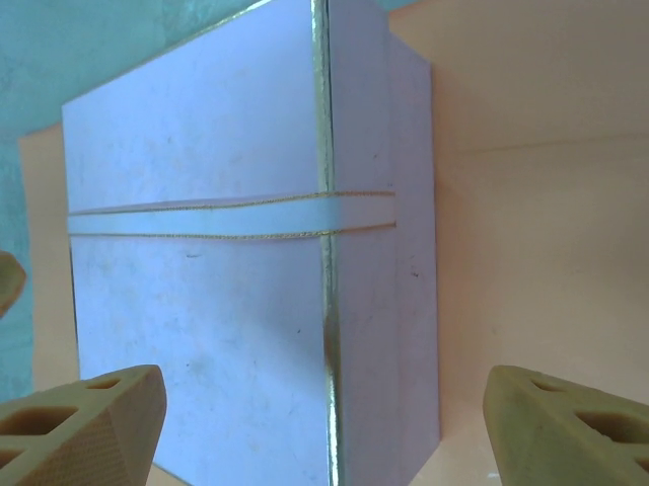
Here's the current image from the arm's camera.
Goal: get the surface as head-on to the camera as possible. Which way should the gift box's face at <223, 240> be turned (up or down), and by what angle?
turn it 6 degrees up

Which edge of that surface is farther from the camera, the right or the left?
the left edge

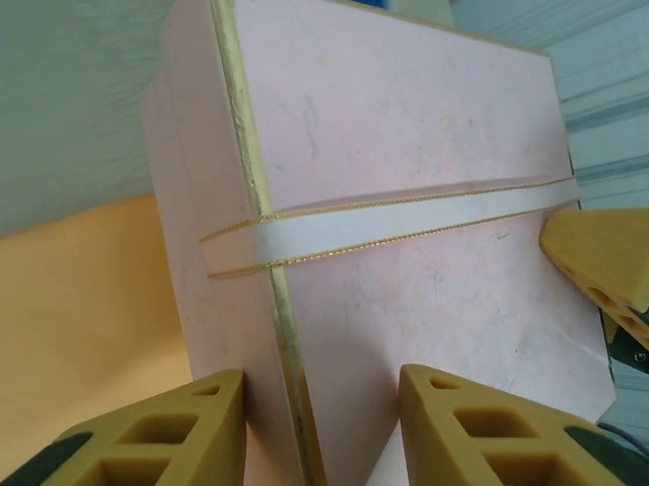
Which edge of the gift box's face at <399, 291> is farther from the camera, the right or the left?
the right edge

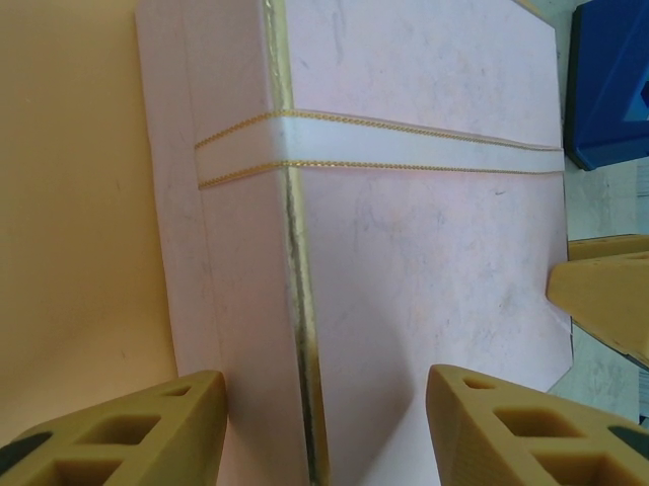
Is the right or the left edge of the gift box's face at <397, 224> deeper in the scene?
the right edge

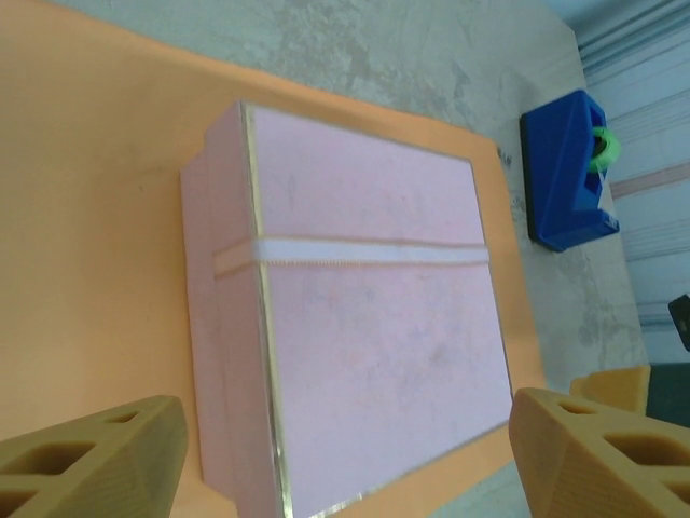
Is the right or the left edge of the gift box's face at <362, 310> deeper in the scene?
the right edge

